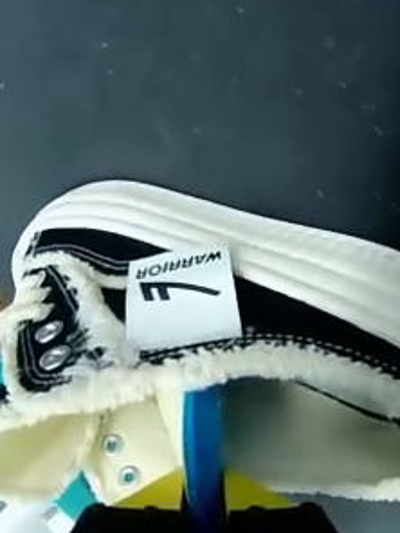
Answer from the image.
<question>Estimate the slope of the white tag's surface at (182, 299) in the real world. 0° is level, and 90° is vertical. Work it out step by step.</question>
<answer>Normal (right, down, forward): x=-0.25, y=-0.62, z=-0.75
Up: x=-0.62, y=0.50, z=-0.61
Result: 73°</answer>
